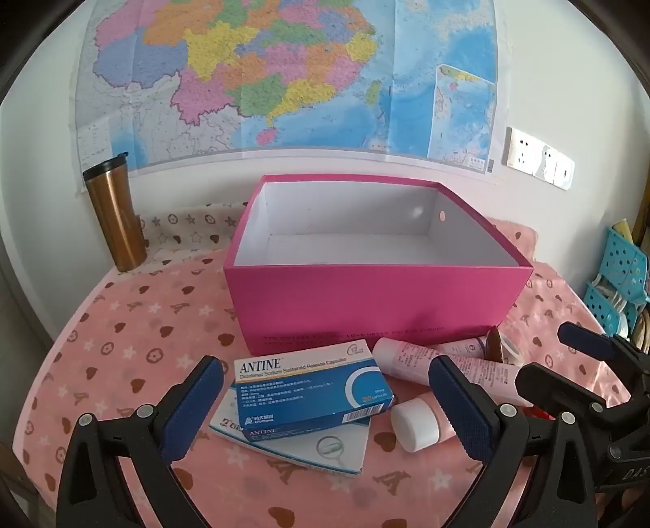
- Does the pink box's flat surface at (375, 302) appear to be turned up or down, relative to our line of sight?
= Down.
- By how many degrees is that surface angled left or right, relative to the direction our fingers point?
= 4 degrees right.
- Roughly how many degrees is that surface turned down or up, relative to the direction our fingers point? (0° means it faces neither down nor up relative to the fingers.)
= 25 degrees down.
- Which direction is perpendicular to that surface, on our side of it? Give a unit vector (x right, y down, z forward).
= [0.07, 0.57, -0.82]
